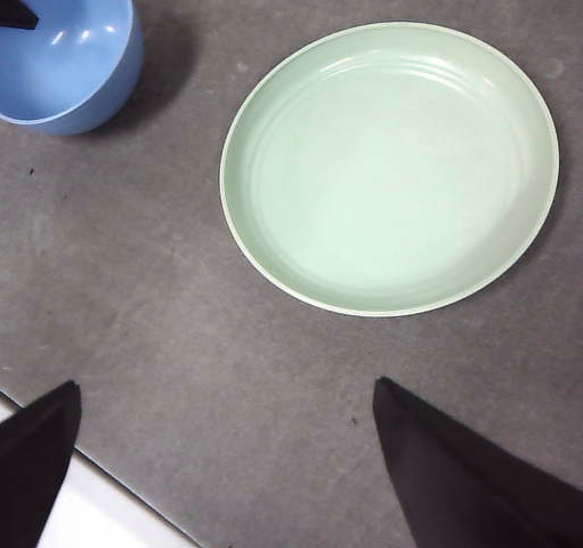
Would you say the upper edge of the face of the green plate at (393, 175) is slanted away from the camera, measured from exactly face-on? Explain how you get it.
Normal (right, down, forward): (-0.14, -0.30, -0.94)
Result: yes
